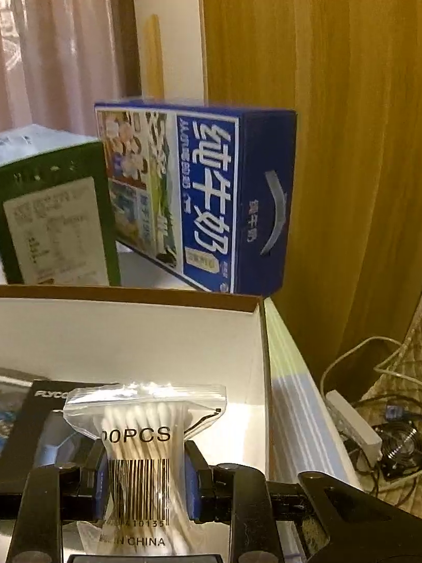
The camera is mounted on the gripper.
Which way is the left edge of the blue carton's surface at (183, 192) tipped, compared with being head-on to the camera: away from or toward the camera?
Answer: Away from the camera.
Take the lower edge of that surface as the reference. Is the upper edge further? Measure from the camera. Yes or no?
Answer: No.
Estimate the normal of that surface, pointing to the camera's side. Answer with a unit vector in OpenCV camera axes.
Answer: x=-0.73, y=0.33, z=-0.60
